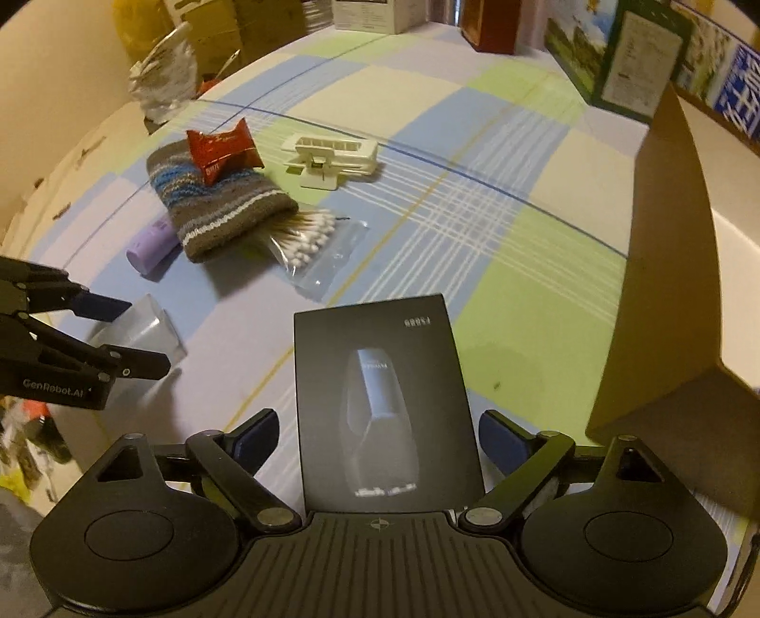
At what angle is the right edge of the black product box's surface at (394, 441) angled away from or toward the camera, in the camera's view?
3 deg toward the camera.
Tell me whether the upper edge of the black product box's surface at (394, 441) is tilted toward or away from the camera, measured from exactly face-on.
Away from the camera.
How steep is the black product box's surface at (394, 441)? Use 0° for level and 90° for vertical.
3 deg.
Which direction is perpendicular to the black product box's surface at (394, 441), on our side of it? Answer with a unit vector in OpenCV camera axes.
x=-0.09, y=-0.50, z=-0.86
